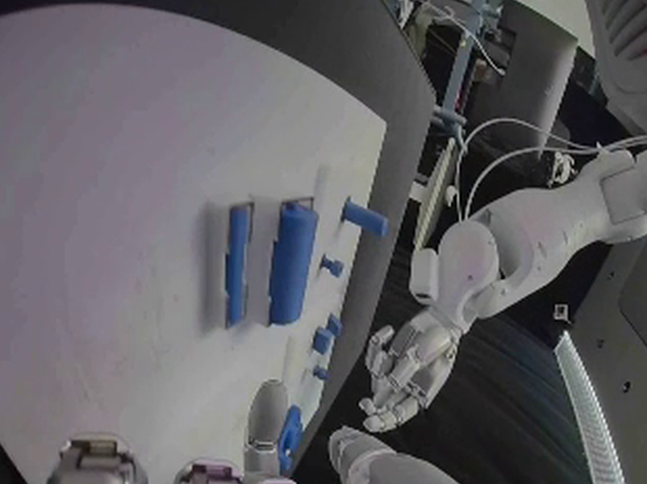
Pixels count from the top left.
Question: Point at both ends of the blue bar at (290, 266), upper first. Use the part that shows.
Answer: (302, 205) and (279, 325)

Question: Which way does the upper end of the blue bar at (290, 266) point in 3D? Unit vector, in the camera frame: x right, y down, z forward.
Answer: (0.27, -0.93, -0.23)

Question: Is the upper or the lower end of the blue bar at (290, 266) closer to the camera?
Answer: upper

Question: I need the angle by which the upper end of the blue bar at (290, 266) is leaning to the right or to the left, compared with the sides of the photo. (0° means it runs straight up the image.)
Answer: right by 11°

